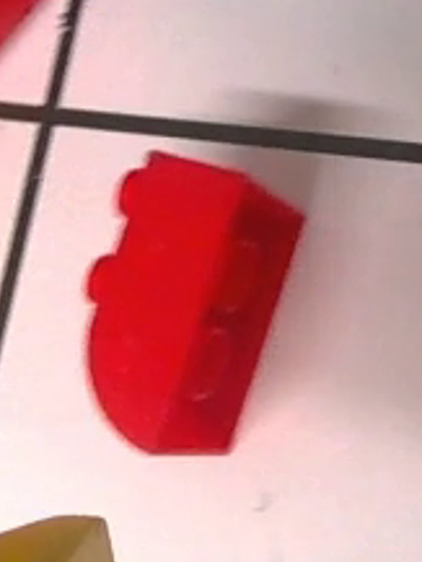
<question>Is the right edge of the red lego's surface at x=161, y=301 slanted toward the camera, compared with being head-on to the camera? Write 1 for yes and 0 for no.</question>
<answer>1</answer>
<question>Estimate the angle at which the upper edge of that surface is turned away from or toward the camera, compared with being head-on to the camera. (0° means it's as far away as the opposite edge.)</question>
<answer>8 degrees away</answer>
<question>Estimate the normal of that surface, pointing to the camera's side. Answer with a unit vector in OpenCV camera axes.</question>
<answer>[-0.39, -0.15, -0.91]</answer>
